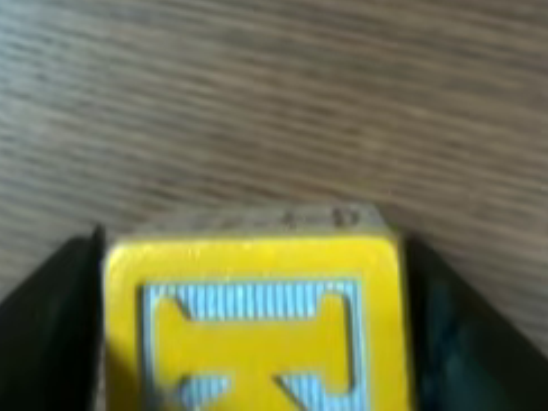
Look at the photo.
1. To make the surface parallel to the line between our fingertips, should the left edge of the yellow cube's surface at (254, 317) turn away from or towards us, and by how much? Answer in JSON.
{"turn": "towards", "degrees": 2}
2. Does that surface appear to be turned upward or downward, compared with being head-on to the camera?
Down.
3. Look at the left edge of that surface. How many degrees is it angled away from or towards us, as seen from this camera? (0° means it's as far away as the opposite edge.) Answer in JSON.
{"direction": "away", "degrees": 2}
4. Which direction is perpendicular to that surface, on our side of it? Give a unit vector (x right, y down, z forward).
[0.00, 0.20, -0.98]
